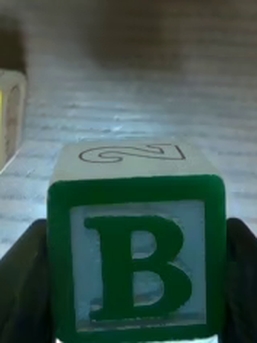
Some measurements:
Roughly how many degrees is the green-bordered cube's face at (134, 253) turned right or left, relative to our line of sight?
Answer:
5° right
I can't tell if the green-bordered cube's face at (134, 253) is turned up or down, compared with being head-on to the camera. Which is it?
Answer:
down
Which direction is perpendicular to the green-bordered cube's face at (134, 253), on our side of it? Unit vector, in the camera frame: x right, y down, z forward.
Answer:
x=0.07, y=0.24, z=-0.97
